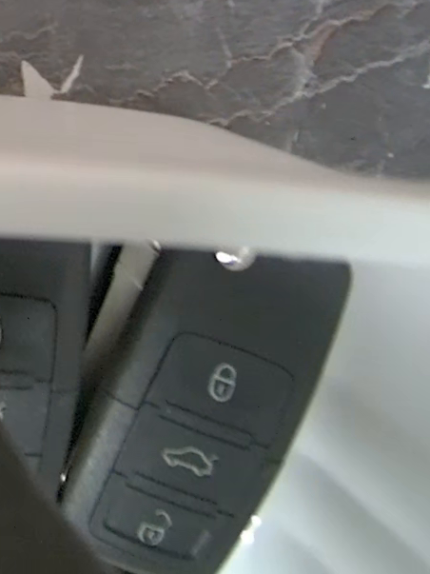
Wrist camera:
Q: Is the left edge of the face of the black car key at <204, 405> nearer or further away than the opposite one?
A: nearer
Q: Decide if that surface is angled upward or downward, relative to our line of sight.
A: down
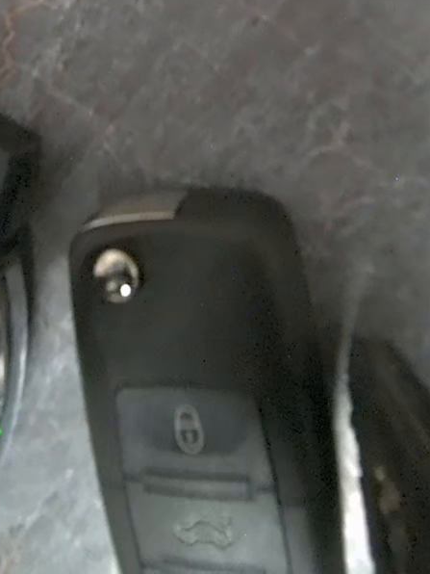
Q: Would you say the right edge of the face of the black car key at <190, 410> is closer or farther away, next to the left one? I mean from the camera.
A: closer
